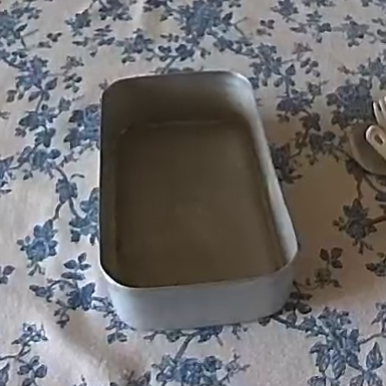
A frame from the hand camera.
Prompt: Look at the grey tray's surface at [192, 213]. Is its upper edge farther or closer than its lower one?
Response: farther

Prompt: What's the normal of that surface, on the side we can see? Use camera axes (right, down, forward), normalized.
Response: [-0.03, -0.65, -0.76]

